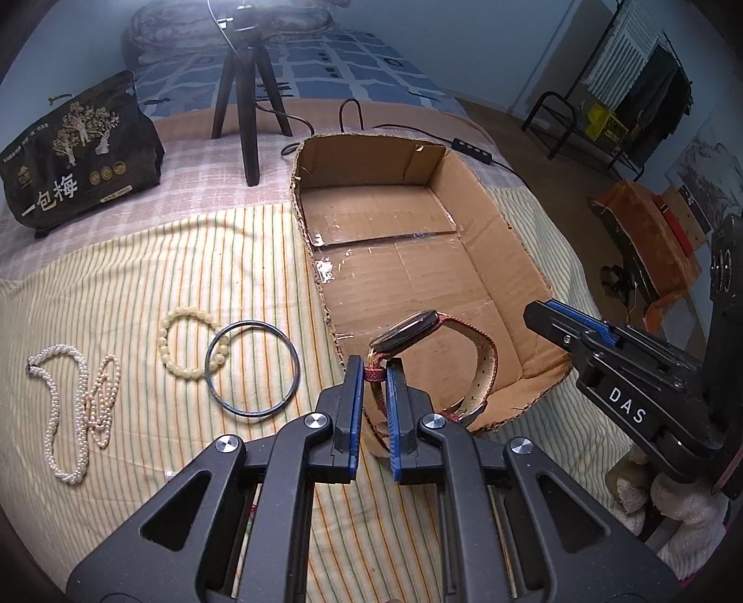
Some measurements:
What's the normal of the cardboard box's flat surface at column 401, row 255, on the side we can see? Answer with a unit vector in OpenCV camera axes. (0.22, -0.44, -0.87)
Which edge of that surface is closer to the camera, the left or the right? The left edge.
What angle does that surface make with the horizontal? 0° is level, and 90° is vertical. 1°.
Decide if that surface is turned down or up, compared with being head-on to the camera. Up.
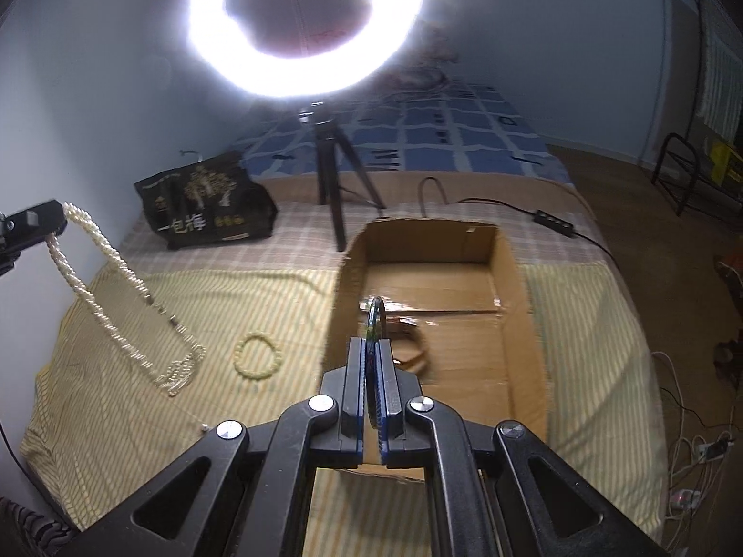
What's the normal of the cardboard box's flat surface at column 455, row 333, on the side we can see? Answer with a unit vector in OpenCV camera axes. (-0.09, -0.65, -0.75)
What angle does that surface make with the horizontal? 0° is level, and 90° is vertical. 1°.
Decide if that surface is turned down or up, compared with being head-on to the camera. Up.
